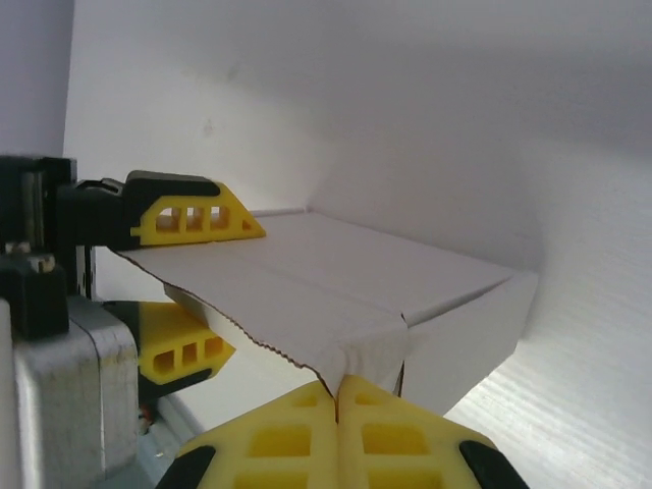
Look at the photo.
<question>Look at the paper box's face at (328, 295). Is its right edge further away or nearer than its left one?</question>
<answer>Further away</answer>
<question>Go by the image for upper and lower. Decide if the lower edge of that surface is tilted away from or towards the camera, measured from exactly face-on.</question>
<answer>Towards the camera</answer>
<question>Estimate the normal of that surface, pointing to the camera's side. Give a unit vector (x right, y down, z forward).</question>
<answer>(0.12, -0.96, -0.23)</answer>
